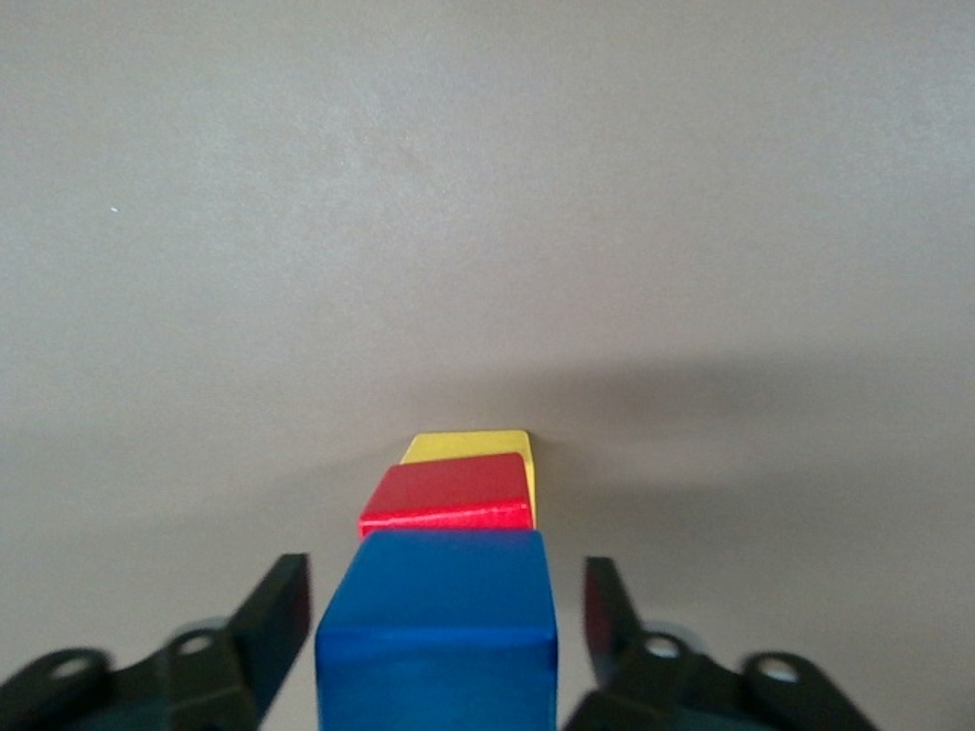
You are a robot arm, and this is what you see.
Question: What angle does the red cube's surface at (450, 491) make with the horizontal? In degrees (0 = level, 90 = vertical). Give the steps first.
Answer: Normal (right, down, forward): x=-0.06, y=-0.99, z=-0.15
Up: x=-0.03, y=0.14, z=-0.99
Result: 90°

